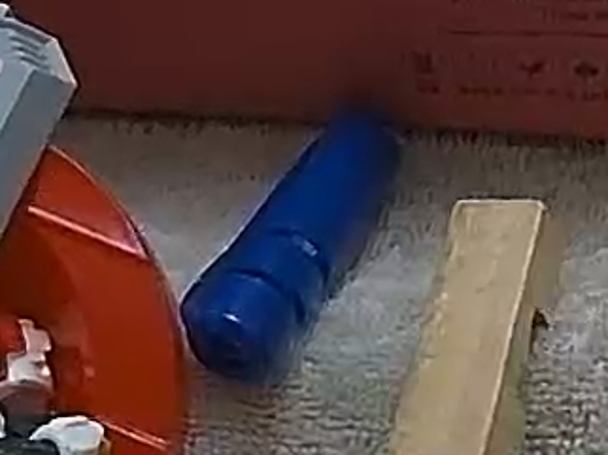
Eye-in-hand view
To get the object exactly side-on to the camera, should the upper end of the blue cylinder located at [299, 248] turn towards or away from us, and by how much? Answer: Turn it towards us by 40 degrees.
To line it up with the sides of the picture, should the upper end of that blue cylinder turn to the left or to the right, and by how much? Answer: Turn it to the left by 35 degrees.
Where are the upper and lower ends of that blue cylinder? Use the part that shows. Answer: [386, 122] and [213, 374]
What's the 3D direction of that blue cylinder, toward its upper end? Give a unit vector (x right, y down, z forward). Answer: (0.44, -0.62, 0.65)
